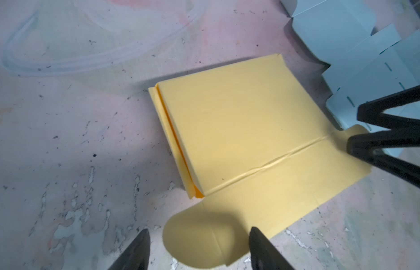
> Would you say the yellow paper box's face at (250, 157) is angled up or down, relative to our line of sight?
Up.
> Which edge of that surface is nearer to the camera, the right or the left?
The left edge.
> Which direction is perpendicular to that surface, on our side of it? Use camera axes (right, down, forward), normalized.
[0.18, -0.50, -0.85]
